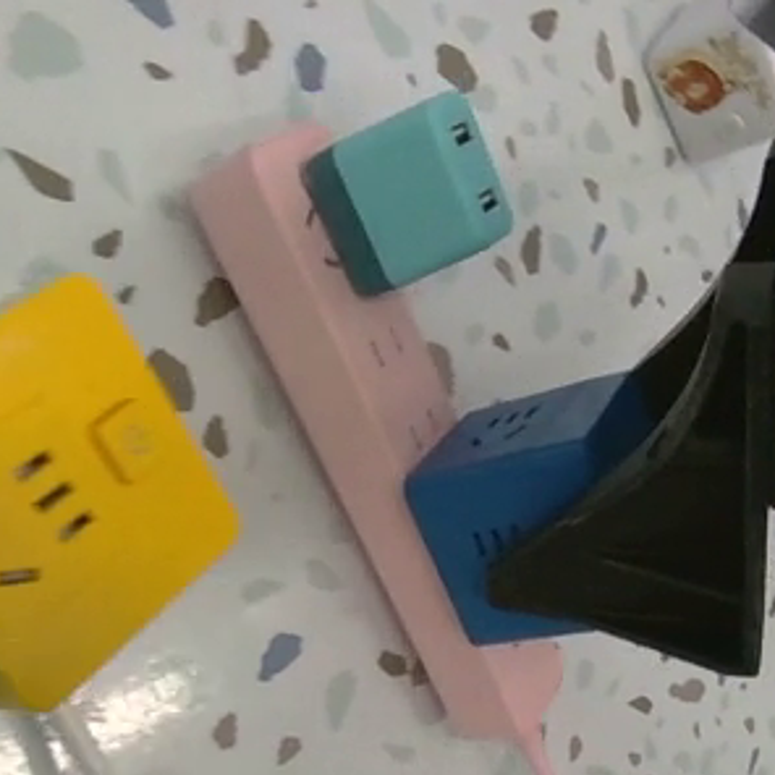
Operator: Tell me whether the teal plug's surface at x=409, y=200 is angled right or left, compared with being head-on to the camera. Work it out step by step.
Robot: Normal (right, down, forward): (-0.31, 0.26, -0.91)
Result: left
